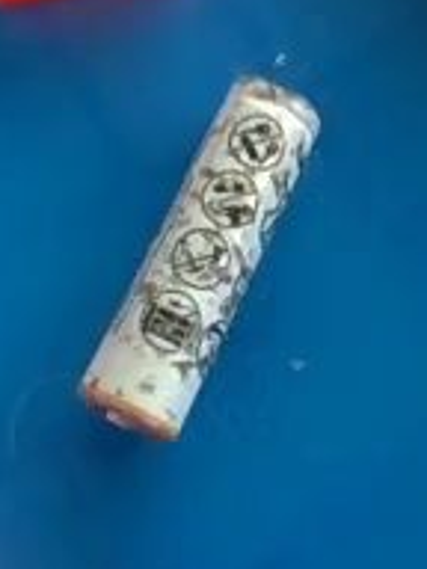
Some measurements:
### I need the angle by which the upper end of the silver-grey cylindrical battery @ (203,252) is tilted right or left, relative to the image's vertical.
Right by 25 deg.

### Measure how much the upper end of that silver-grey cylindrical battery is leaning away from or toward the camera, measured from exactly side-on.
Away by 14 deg.

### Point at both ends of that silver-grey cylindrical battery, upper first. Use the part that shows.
(279,85) and (124,427)

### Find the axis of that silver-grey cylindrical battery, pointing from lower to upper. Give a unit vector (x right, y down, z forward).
[0.41, -0.89, 0.22]

